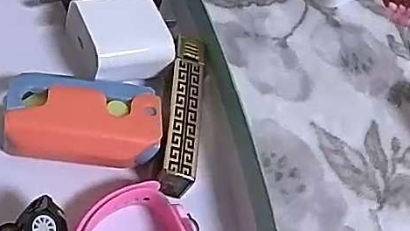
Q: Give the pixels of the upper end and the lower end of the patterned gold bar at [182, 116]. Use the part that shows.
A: [189, 36] and [171, 196]
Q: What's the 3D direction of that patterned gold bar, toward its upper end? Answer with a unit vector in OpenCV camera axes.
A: x=0.08, y=-0.80, z=0.59
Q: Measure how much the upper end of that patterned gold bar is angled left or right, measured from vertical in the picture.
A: right by 7 deg
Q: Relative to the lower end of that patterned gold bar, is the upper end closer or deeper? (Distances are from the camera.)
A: deeper
